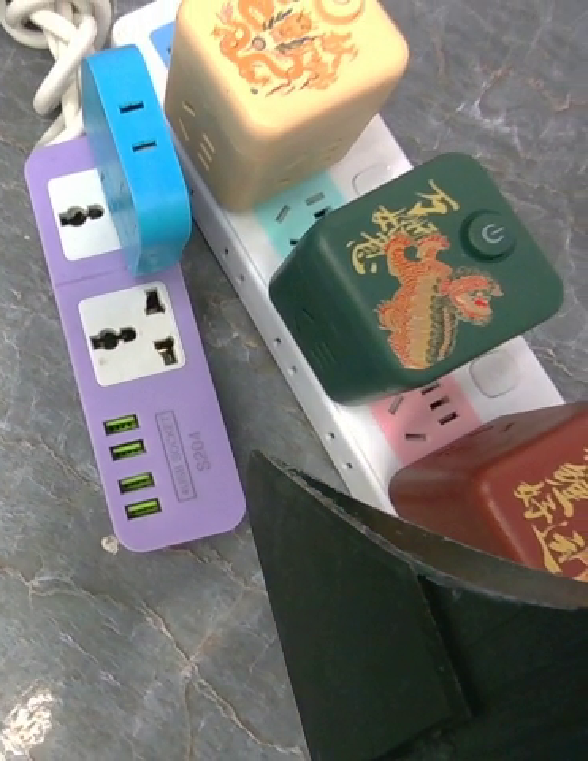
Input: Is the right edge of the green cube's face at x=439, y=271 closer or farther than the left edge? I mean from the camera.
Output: Farther.
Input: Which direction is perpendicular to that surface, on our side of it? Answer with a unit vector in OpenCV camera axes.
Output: (0.27, -0.16, -0.95)
